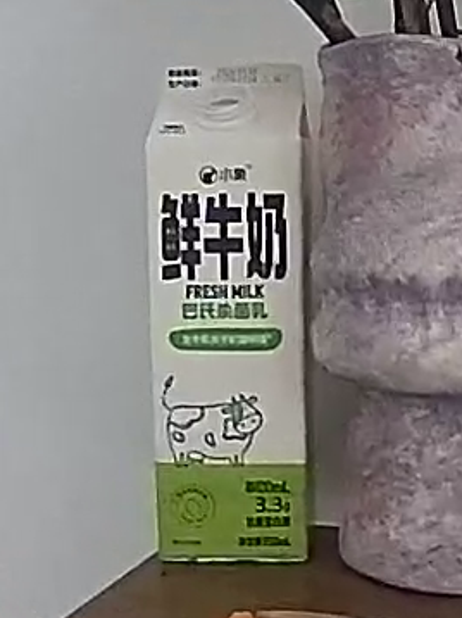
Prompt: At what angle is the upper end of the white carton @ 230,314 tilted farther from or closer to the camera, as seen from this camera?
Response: 6° closer

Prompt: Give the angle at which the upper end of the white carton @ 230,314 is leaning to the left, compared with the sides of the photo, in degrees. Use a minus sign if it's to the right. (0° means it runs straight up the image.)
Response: 2

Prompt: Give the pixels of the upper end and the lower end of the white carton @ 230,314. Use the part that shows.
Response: 225,65 and 239,563

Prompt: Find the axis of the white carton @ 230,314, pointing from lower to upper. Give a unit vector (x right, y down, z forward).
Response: [-0.03, -0.99, -0.10]

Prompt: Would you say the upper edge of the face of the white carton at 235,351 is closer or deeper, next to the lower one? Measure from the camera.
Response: closer

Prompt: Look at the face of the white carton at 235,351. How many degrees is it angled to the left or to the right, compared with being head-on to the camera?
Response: 9° left

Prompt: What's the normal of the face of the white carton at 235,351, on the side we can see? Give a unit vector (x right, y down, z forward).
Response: [-0.15, 0.11, -0.98]

